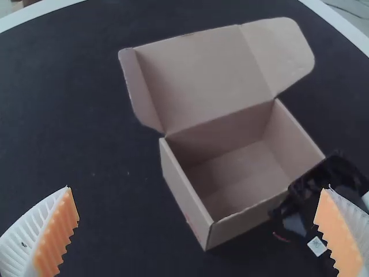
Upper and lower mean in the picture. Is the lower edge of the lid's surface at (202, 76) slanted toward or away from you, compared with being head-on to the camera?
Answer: toward
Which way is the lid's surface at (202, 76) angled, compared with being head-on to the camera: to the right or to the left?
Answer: right
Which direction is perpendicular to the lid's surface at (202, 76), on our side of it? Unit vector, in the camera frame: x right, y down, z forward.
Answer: x=0.16, y=-0.21, z=-0.97
